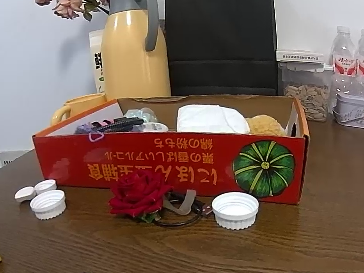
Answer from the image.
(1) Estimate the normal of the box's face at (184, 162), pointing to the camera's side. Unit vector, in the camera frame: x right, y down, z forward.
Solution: [-0.31, 0.35, -0.89]
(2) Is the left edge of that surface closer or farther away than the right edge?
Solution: Farther away
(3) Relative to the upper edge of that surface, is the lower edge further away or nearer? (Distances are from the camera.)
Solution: Further away
